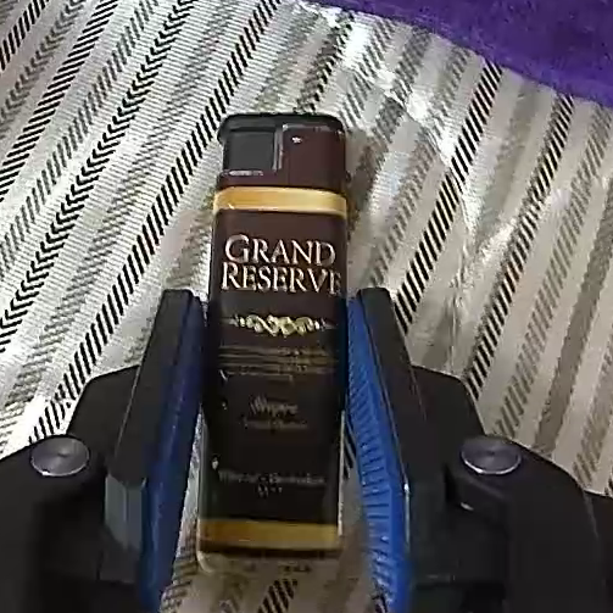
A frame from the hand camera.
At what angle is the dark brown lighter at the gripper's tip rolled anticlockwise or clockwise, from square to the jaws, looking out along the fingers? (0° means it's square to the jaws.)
clockwise by 5 degrees
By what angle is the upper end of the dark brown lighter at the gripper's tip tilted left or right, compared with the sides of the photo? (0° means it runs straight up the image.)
right by 4 degrees
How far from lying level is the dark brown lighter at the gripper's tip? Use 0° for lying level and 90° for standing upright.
3 degrees
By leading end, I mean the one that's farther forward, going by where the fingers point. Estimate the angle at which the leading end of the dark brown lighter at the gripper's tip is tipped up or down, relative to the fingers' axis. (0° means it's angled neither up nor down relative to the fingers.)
up by 52 degrees
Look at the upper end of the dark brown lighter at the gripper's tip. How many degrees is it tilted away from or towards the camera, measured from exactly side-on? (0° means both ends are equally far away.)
away from the camera by 8 degrees
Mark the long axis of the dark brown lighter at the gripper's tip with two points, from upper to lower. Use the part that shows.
(288, 112) and (258, 558)
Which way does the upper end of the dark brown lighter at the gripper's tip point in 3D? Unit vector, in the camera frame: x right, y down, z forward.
(0.05, -0.99, 0.16)
